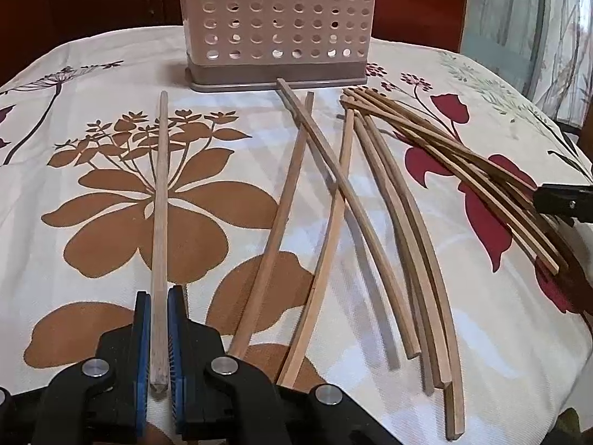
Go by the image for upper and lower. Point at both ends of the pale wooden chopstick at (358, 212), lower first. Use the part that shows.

(416, 356) and (276, 79)

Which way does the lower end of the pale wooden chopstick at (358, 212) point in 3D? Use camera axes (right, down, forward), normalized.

(0.26, 0.73, -0.64)

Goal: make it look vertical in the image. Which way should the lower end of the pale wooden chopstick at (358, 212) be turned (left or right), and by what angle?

turn it left by 27°

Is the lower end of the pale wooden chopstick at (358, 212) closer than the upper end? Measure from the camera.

yes

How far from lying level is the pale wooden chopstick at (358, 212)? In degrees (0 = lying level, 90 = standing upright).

0°

